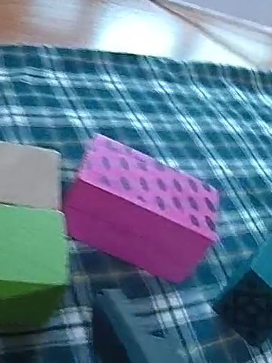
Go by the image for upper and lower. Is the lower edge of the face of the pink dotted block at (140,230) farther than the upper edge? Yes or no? yes
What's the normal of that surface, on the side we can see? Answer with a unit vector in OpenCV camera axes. [-0.14, 0.60, -0.79]
